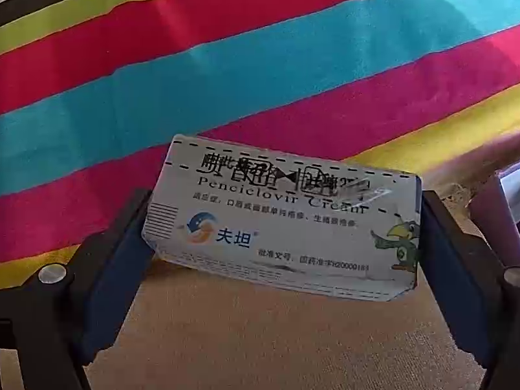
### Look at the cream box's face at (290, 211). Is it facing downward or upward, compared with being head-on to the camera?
Up

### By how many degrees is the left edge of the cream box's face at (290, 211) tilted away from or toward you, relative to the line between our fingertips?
Toward by 3 degrees

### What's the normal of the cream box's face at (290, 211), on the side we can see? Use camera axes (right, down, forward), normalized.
x=0.00, y=-0.38, z=-0.93

